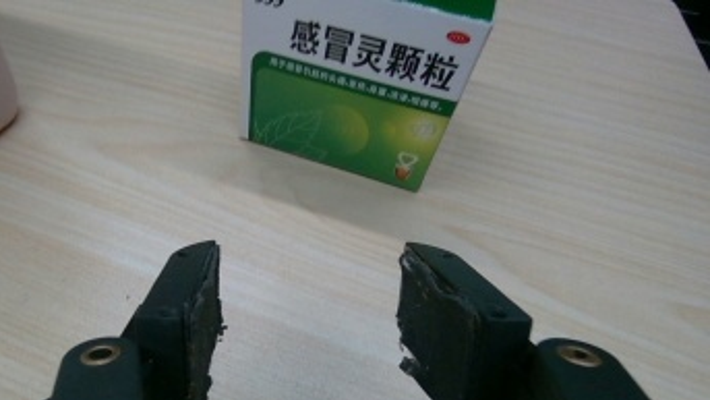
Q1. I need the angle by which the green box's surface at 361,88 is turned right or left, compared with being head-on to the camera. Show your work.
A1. Normal (right, down, forward): [-0.23, 0.64, -0.73]
Result: Left by 14°

